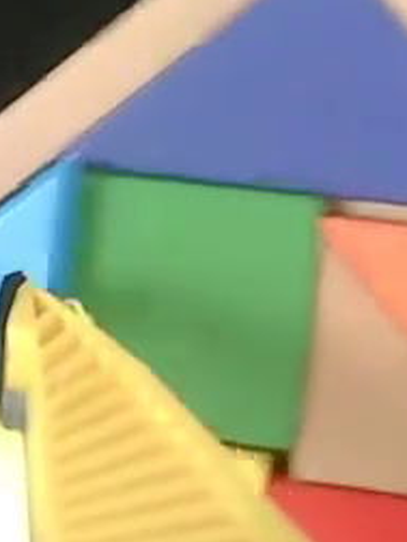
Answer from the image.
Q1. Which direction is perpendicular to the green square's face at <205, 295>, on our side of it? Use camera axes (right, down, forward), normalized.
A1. (0.09, 0.10, -0.99)

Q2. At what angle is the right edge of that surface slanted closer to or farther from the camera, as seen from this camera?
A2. 5° farther from the camera

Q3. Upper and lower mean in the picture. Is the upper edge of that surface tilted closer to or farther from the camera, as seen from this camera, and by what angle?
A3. 7° closer to the camera

